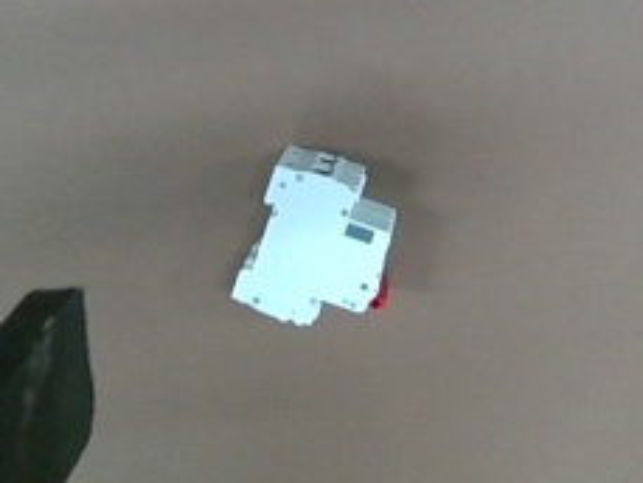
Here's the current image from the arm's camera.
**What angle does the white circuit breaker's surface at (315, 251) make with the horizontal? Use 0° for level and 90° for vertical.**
2°.

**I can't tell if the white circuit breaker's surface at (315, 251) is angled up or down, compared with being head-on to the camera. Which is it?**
Down.

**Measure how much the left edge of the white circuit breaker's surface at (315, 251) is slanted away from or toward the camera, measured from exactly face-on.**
Away by 8°.

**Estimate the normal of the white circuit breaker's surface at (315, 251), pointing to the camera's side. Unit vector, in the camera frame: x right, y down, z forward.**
[-0.12, 0.34, -0.93]

